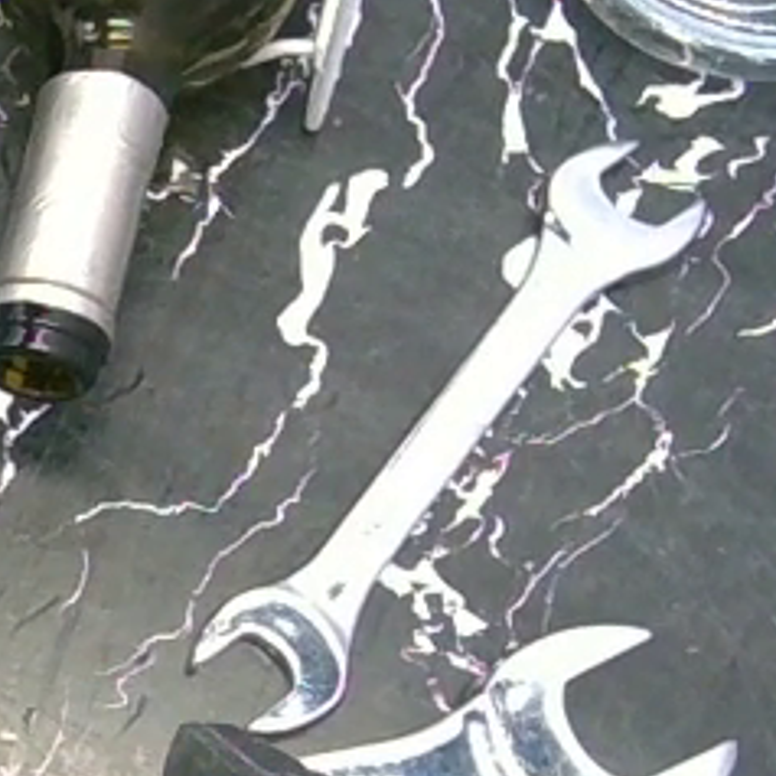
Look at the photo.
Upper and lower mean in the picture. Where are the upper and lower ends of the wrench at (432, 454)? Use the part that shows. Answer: (656, 158) and (233, 714)
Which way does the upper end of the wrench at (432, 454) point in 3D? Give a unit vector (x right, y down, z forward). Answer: (0.51, -0.72, 0.47)
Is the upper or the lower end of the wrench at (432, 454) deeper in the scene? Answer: The upper end
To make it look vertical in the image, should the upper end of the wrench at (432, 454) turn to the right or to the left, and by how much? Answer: Turn it 37 degrees to the left
